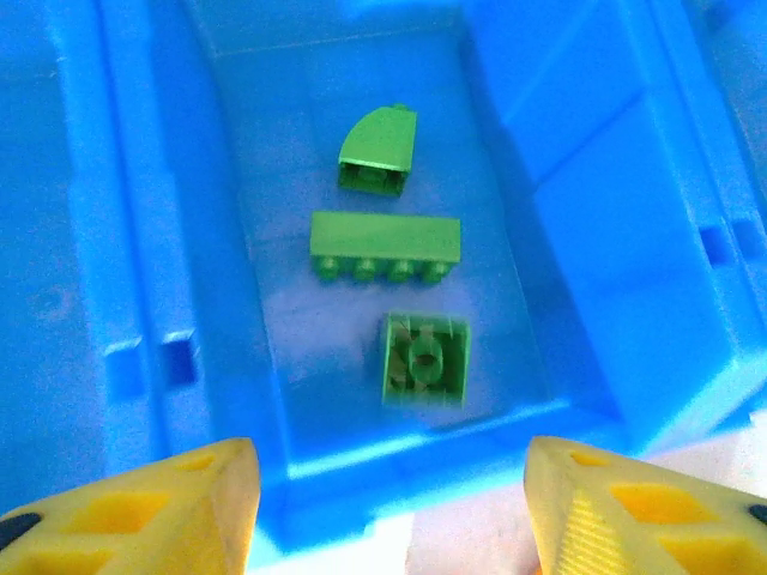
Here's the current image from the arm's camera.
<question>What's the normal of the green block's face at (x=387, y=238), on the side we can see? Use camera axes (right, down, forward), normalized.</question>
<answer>x=0.10, y=-0.13, z=-0.99</answer>
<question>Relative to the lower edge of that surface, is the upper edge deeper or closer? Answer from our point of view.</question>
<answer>deeper</answer>
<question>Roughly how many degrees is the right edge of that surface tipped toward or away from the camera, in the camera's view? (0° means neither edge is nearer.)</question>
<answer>6° away</answer>
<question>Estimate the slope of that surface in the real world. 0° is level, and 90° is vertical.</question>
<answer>2°</answer>
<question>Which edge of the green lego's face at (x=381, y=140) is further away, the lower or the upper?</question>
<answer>upper</answer>
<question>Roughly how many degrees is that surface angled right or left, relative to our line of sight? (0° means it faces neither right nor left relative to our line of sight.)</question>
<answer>5° right</answer>
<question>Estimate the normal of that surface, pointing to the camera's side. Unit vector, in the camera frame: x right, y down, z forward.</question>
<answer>x=0.08, y=-0.19, z=-0.98</answer>
